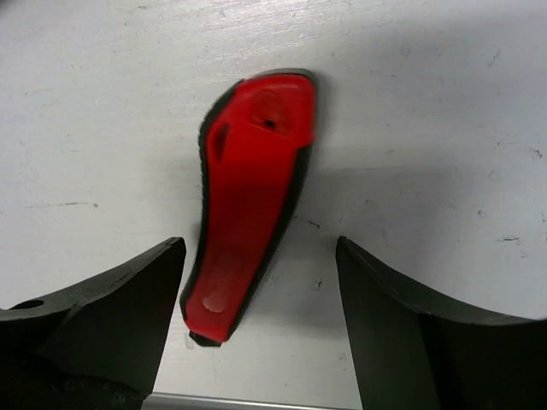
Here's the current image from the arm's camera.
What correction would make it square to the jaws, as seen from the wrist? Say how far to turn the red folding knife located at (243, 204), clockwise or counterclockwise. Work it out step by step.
Ends: upper (273, 61); lower (213, 348)
Axis, lower to upper (right, down, forward): (0.22, -0.82, -0.53)
Fingers: (0.01, -0.77, 0.64)
Result: turn it 13° counterclockwise
